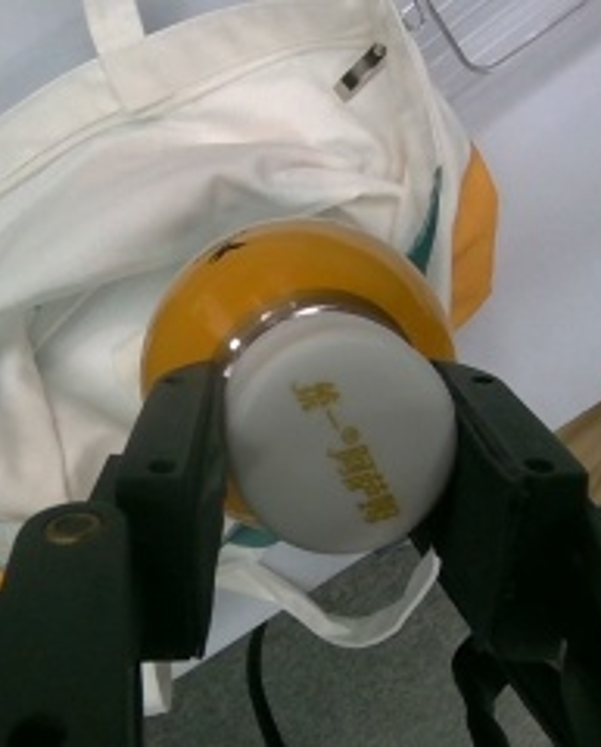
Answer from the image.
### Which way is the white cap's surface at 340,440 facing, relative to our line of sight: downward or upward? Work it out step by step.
Normal (right, down, forward): x=0.04, y=0.14, z=-0.99
Result: Down.

